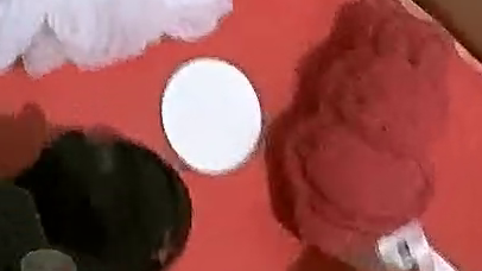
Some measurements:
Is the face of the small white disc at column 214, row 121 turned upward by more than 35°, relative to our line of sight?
No.
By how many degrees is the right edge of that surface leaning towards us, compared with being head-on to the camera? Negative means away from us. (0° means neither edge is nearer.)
-26
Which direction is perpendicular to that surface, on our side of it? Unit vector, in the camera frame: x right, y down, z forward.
(0.47, -0.20, -0.86)
